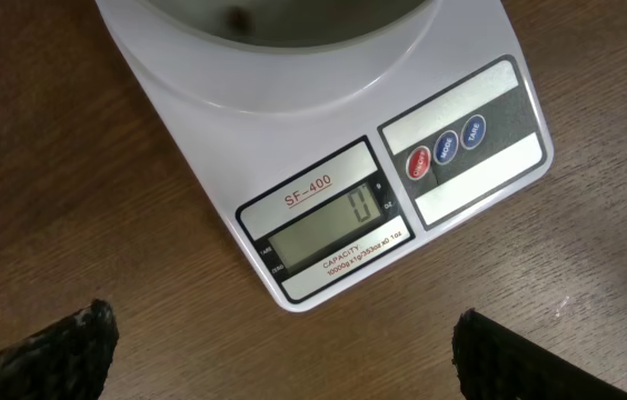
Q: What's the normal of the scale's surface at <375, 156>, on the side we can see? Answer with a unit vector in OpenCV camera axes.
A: x=0.16, y=0.21, z=-0.96
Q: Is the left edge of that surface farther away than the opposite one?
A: No
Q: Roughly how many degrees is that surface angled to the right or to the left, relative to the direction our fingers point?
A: To the right by 6 deg
